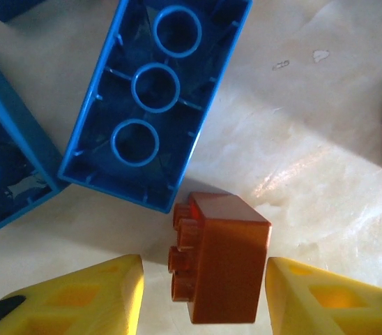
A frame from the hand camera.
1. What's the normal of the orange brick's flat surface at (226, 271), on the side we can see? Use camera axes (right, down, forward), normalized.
x=0.11, y=0.13, z=-0.99
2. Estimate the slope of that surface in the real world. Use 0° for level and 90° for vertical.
2°
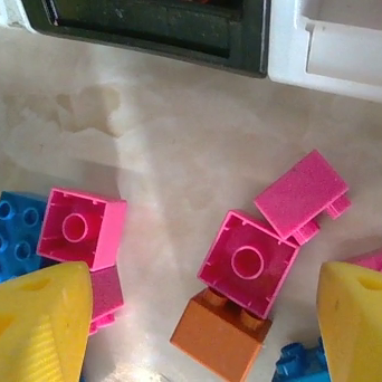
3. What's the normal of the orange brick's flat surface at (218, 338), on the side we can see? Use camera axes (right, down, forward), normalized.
x=-0.31, y=-0.01, z=-0.95
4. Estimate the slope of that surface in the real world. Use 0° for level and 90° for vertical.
1°
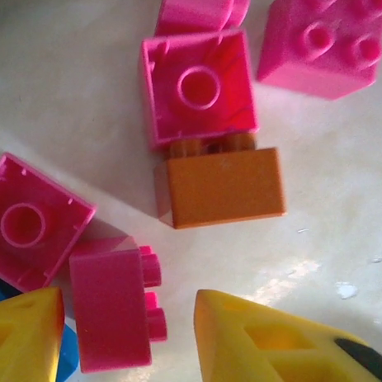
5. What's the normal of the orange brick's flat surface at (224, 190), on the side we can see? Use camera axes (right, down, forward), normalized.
x=0.23, y=-0.01, z=-0.97
